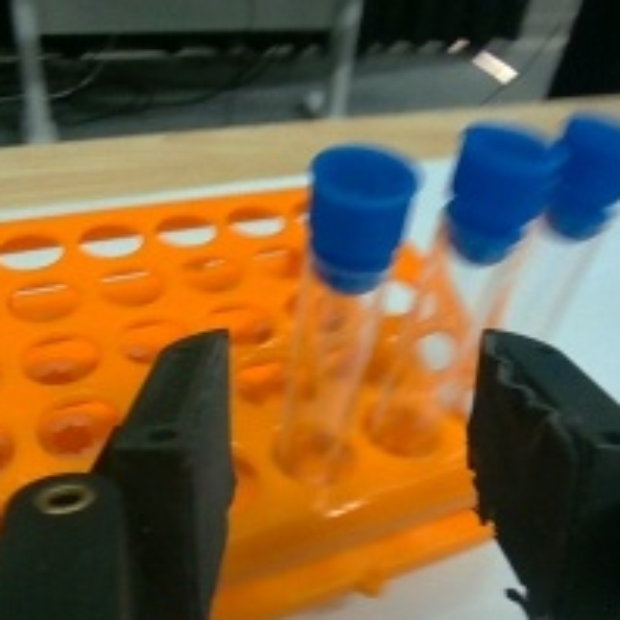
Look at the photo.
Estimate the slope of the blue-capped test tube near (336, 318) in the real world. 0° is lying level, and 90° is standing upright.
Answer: 82 degrees
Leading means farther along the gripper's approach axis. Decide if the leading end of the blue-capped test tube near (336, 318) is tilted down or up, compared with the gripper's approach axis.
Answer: Down
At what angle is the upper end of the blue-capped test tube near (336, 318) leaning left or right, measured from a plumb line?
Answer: 0 degrees
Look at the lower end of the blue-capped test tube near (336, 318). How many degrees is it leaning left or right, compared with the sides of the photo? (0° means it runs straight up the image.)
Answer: Left by 12 degrees
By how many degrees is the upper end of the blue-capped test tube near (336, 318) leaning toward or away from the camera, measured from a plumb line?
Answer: Toward by 8 degrees
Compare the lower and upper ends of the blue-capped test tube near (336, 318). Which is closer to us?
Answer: Upper
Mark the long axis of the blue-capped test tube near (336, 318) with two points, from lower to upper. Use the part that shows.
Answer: (301, 482) and (372, 147)
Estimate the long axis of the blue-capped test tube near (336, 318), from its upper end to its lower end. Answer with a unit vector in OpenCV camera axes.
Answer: x=-0.11, y=0.68, z=0.72
